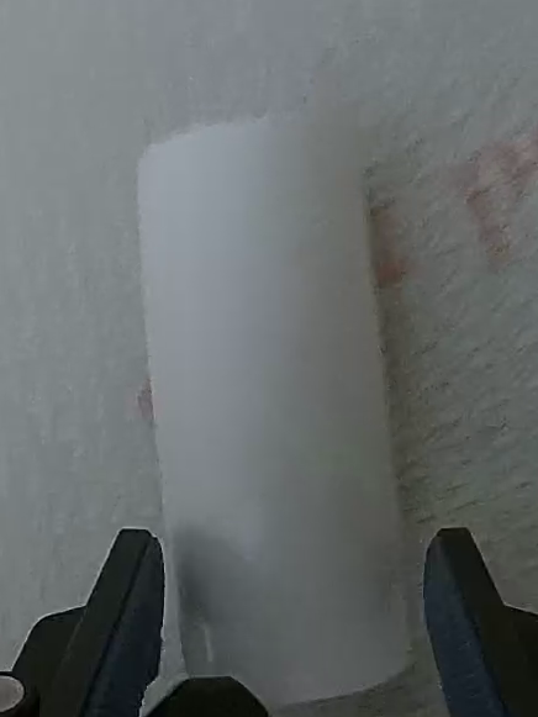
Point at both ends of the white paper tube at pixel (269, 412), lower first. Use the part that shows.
(294, 704) and (246, 119)

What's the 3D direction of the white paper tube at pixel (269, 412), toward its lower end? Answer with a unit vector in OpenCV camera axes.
(0.08, 1.00, -0.05)

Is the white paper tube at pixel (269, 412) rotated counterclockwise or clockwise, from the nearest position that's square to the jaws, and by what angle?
5° counterclockwise

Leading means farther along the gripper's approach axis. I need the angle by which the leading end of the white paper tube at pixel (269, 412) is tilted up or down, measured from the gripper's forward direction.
72° up

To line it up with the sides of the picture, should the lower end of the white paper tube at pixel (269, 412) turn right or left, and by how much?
Turn it 5° left

